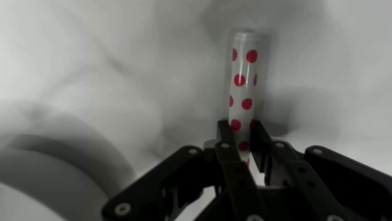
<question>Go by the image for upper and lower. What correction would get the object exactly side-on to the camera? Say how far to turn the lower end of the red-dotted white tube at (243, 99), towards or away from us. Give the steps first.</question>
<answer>Ends: lower (239, 164); upper (246, 31)
Axis, upper to lower (right, down, forward): [0.00, 0.97, 0.24]
Result: turn it towards us by 12 degrees</answer>
